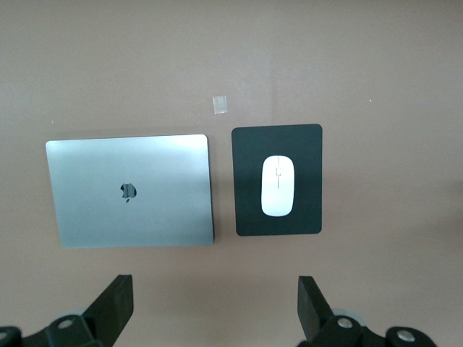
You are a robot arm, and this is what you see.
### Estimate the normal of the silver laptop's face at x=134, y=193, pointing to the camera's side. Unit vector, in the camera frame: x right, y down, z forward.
x=-0.05, y=0.17, z=-0.98

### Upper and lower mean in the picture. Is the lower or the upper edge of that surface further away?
lower

